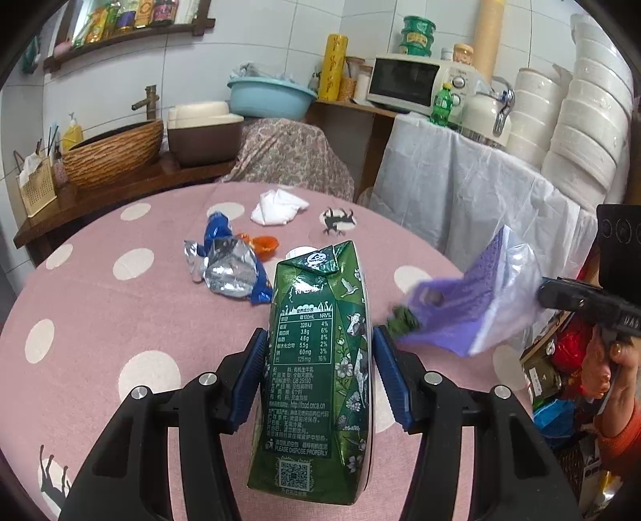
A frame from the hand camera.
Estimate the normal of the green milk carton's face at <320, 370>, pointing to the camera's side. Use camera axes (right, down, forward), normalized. x=-0.17, y=-0.59, z=-0.79
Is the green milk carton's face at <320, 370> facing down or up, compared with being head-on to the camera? Up
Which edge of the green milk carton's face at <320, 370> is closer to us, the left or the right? Right
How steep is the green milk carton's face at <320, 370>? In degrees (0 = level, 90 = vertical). 24 deg
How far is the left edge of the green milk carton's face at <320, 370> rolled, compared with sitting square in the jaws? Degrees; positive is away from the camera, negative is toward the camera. 11
